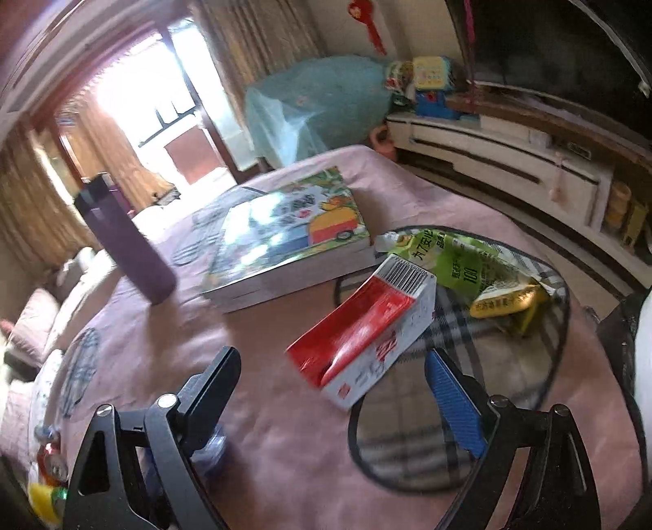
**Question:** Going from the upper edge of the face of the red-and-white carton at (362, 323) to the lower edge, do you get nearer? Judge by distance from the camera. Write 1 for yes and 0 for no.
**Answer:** 1

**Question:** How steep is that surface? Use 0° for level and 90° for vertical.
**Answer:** 6°

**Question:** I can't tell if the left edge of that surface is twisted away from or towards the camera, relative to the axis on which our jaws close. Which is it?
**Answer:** Away

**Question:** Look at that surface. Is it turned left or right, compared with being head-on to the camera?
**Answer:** Left

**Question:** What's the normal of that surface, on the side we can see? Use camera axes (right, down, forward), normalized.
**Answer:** (-0.38, -0.72, -0.59)

